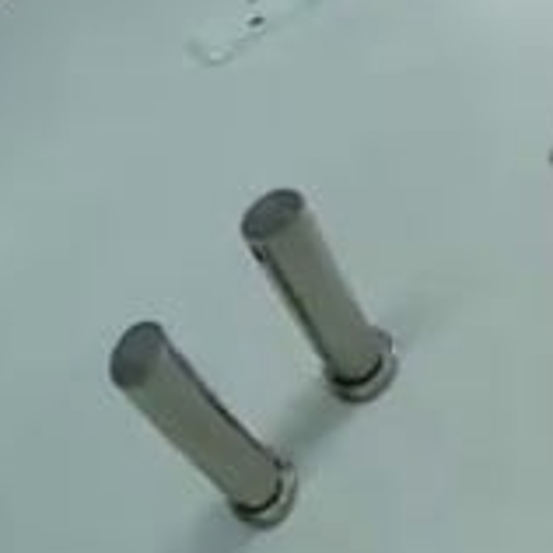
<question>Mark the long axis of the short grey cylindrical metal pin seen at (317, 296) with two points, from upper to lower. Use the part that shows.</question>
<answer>(262, 196) and (380, 391)</answer>
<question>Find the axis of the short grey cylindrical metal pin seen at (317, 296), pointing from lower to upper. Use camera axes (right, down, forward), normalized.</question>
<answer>[-0.44, -0.66, -0.61]</answer>
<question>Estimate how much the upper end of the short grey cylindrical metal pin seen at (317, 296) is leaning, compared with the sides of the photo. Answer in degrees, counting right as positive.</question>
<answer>-31</answer>
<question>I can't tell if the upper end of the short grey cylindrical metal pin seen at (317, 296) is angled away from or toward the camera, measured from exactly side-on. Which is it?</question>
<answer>toward</answer>
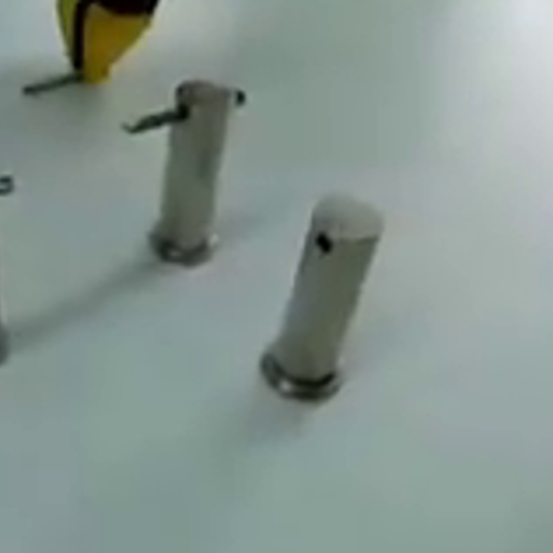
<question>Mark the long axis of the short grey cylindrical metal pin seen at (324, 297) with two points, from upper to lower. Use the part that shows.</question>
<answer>(355, 198) and (292, 396)</answer>
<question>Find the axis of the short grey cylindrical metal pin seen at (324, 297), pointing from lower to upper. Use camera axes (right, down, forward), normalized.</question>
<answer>[0.18, -0.73, -0.66]</answer>
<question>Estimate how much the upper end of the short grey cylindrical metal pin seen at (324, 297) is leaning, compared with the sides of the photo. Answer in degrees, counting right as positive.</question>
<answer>18</answer>
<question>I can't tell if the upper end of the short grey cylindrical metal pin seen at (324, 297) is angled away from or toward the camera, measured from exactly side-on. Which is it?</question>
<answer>toward</answer>
